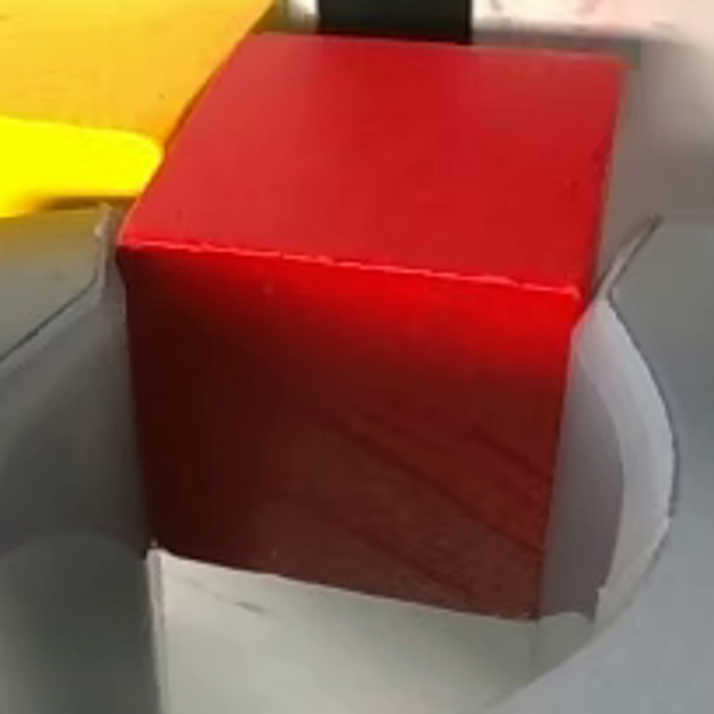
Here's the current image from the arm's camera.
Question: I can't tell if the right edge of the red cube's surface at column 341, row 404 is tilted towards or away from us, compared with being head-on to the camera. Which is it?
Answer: towards us

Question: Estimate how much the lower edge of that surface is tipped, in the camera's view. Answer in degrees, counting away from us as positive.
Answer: 35

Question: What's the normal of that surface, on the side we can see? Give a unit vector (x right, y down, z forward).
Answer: [-0.22, 0.54, -0.81]

